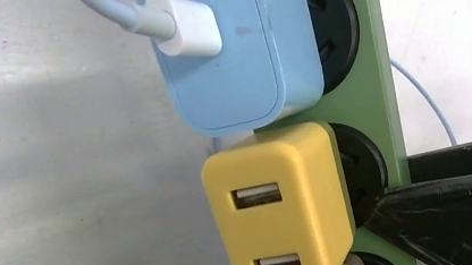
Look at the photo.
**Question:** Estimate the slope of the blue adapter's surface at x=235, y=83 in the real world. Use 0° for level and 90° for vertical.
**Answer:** 58°

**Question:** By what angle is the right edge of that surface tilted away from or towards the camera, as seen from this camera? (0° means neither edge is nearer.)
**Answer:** 19° towards

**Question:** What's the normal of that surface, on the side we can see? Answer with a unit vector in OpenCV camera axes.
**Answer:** x=-0.32, y=0.16, z=-0.93

